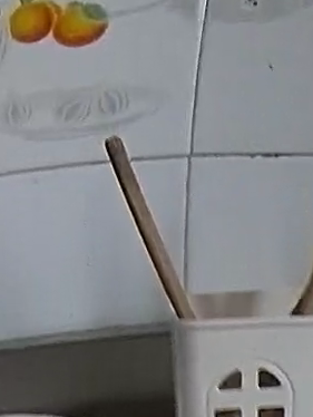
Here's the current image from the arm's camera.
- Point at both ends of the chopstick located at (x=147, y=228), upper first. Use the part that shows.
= (x=110, y=136) and (x=188, y=321)
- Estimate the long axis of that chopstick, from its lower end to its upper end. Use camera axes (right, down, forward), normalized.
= (-0.40, -0.89, -0.23)
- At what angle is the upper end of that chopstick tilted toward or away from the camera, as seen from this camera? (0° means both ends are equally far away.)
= 15 deg toward
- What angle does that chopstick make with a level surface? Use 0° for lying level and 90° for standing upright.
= 66 deg
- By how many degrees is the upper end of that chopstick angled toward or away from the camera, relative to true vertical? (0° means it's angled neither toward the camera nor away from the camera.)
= 10 deg toward
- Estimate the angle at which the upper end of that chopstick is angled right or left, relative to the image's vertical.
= 23 deg left
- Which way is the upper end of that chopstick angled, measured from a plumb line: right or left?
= left
